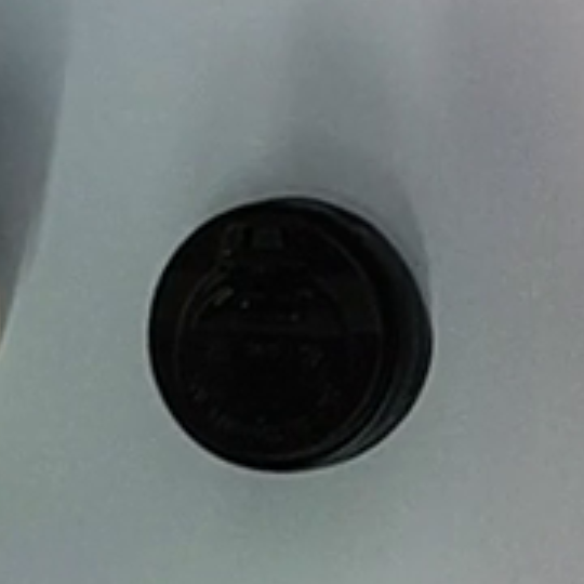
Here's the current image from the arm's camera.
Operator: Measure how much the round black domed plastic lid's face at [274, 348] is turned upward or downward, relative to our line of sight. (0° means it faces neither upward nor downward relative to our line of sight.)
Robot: 5 degrees down.
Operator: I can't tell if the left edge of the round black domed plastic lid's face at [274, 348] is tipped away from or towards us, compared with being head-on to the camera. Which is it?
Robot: Away.
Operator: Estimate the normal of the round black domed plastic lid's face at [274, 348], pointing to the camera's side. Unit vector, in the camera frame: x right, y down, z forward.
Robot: [-0.28, 0.04, -0.96]
